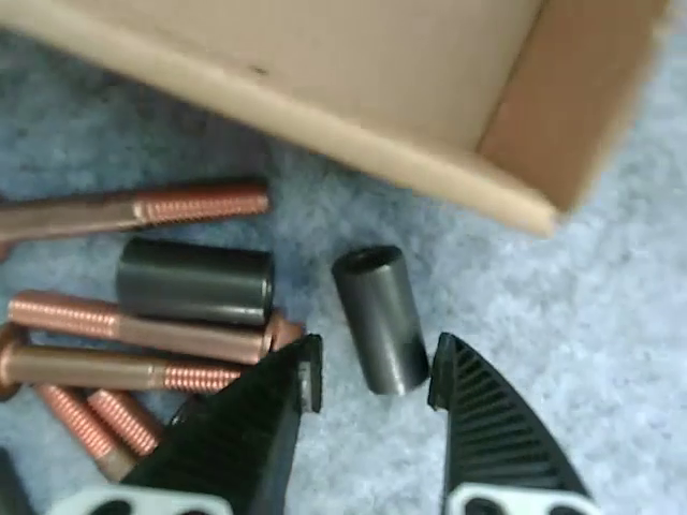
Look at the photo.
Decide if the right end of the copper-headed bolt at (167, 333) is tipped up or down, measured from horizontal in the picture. down
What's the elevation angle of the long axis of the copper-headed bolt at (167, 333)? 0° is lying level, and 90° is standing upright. 4°
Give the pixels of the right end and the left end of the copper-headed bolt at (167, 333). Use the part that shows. (299, 355) and (9, 307)
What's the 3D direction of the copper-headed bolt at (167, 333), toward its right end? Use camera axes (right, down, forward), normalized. [0.99, 0.16, -0.03]
